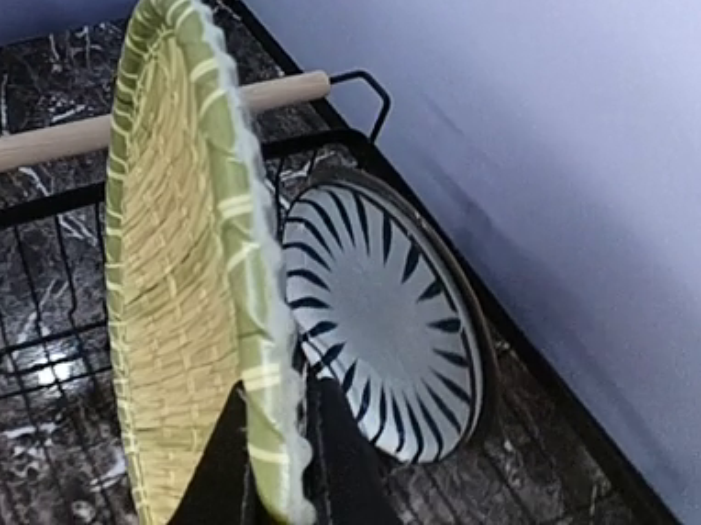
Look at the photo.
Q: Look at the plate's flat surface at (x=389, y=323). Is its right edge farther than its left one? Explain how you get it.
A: Normal (right, down, forward): (-0.80, 0.33, -0.50)
Result: nope
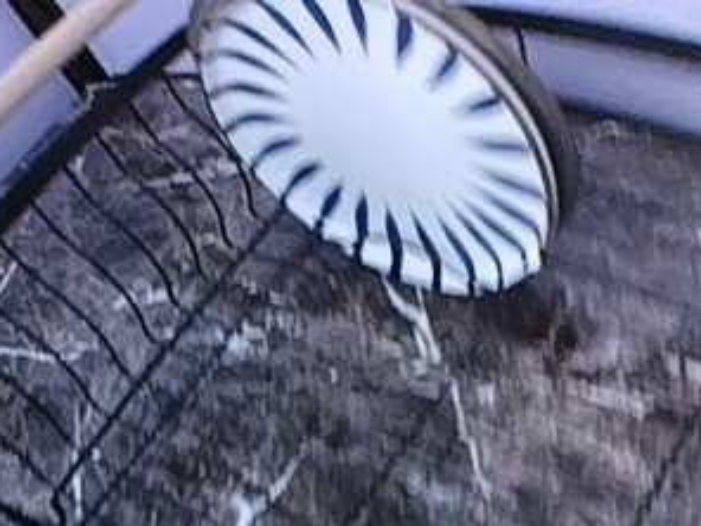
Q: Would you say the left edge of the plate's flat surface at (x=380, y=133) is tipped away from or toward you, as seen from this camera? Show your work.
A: Normal (right, down, forward): (-0.55, 0.70, -0.45)
Result: away
